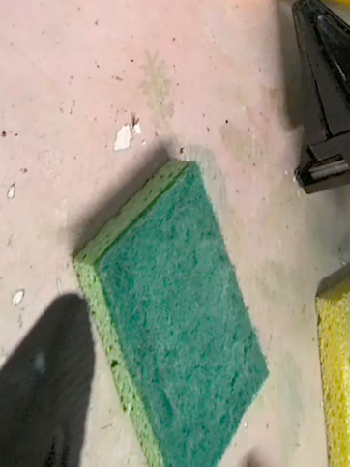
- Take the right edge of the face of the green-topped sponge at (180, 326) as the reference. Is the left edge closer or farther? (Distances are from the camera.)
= Closer
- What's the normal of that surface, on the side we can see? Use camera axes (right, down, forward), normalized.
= (0.75, 0.06, -0.65)
